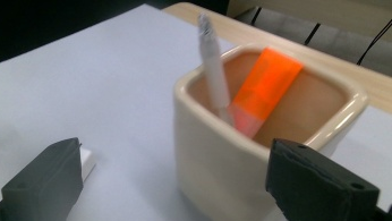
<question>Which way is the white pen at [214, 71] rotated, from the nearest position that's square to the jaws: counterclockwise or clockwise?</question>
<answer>CCW</answer>
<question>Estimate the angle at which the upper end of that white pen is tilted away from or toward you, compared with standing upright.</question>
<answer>28° away</answer>
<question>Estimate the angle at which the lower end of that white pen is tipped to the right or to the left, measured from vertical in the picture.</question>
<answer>12° right</answer>
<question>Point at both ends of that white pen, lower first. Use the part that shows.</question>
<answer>[225, 125] and [202, 13]</answer>
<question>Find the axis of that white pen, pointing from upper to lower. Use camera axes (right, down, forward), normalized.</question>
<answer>[0.23, 0.95, 0.24]</answer>
